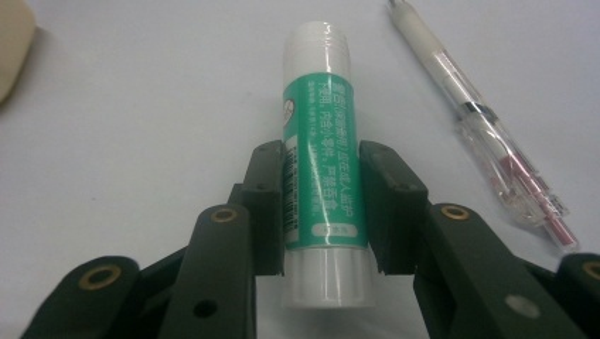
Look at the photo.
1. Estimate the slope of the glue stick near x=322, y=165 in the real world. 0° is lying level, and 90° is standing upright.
7°
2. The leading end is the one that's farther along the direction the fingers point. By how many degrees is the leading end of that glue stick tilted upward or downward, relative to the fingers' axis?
upward by 53°
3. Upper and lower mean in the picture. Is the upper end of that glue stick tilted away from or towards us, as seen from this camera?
away from us
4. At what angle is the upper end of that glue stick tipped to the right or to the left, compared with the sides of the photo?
to the left by 1°
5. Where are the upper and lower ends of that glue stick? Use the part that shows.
x=320, y=21 and x=324, y=307
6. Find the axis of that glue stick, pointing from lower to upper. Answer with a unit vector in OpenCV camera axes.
(0.01, -0.94, 0.35)
